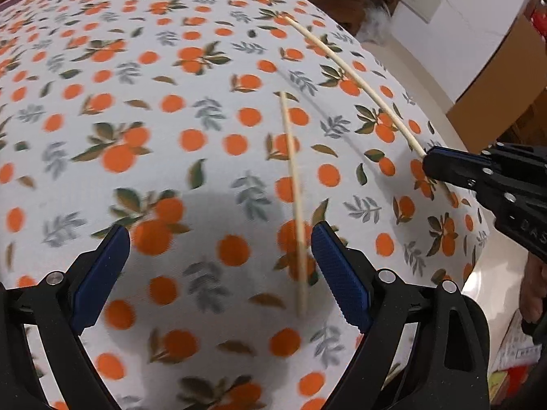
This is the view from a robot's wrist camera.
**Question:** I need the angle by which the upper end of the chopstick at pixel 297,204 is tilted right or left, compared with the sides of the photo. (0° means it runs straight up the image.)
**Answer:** 5 degrees left

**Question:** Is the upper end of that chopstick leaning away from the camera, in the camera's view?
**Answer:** Yes

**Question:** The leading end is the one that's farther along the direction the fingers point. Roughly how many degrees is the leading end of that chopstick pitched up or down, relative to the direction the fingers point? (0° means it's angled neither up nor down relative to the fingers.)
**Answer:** 45 degrees up

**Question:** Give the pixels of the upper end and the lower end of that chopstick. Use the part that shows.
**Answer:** 281,91 and 303,317

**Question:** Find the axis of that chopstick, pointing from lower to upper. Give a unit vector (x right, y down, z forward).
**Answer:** (-0.06, -0.94, 0.32)

